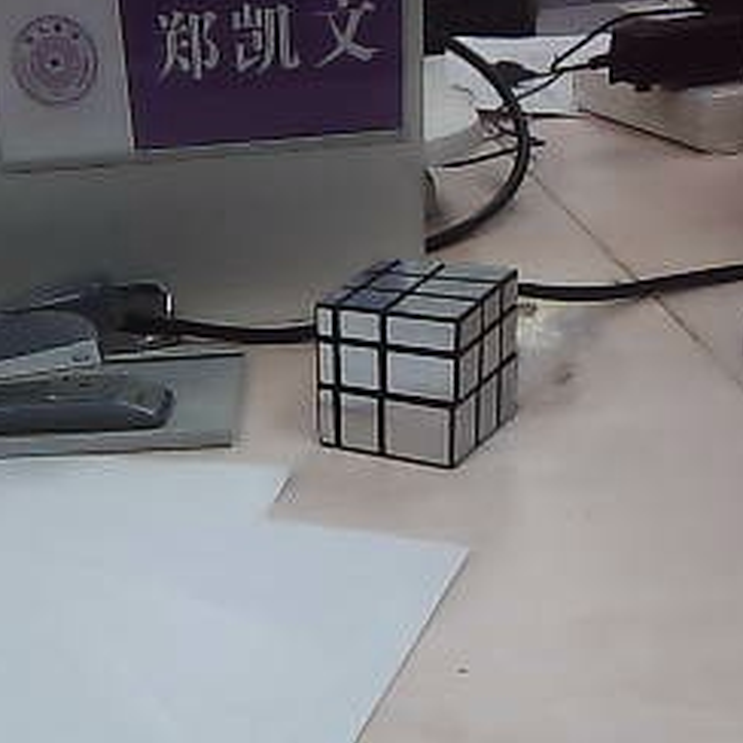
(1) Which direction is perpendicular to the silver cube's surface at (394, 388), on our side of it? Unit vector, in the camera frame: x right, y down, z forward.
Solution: (-0.45, 0.32, -0.83)
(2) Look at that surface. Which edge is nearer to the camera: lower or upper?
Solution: the upper edge
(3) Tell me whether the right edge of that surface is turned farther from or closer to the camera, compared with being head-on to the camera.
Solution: closer to the camera
